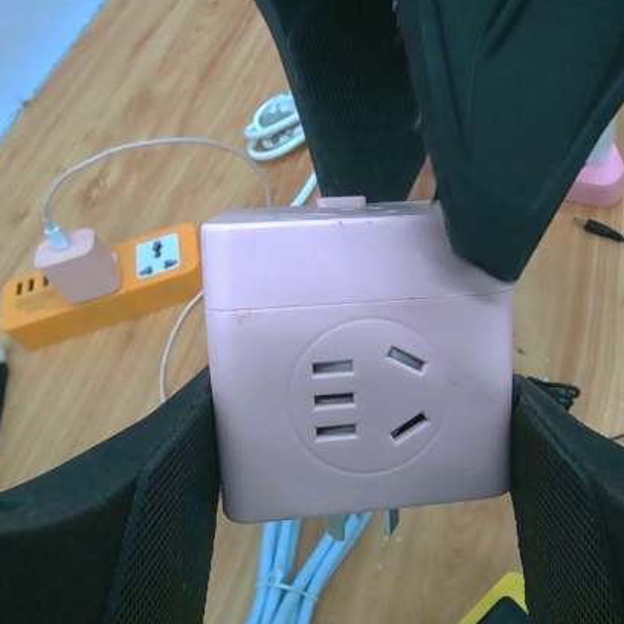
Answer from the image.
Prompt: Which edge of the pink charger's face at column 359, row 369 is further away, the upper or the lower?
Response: the lower edge

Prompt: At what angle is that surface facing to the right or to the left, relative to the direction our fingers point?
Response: 8 degrees to the right

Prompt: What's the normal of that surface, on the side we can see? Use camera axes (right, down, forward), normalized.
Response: [-0.01, 0.17, -0.99]

